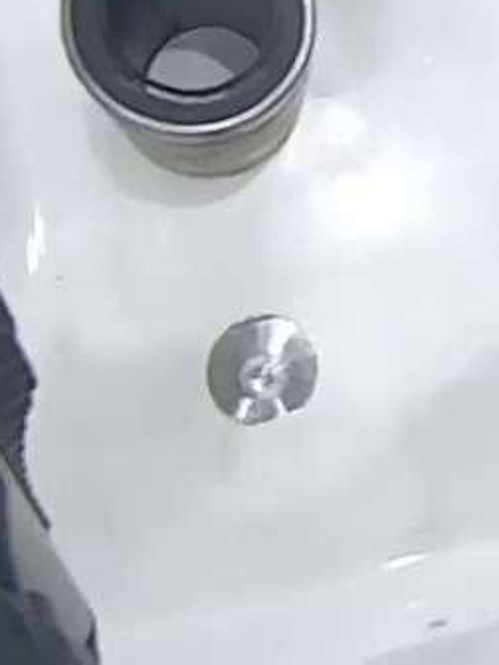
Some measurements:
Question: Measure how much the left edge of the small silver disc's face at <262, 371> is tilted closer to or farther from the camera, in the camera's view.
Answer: 1 degree farther

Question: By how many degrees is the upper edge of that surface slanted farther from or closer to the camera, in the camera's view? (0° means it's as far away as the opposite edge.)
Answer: 5 degrees closer

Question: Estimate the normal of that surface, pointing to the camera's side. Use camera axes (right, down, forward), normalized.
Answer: [-0.04, 0.05, -1.00]

